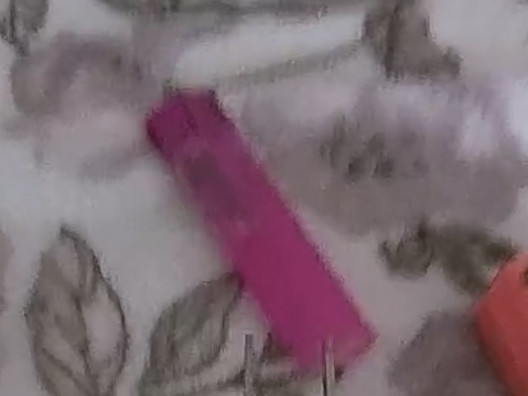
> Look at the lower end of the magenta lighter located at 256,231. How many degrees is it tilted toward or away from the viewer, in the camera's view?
toward by 20 degrees
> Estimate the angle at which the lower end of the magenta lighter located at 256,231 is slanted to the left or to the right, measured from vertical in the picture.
right by 32 degrees
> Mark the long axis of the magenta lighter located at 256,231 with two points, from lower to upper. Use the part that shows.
342,368 and 169,95
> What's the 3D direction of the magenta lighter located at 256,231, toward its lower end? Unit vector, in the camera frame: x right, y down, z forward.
[0.51, 0.79, -0.35]
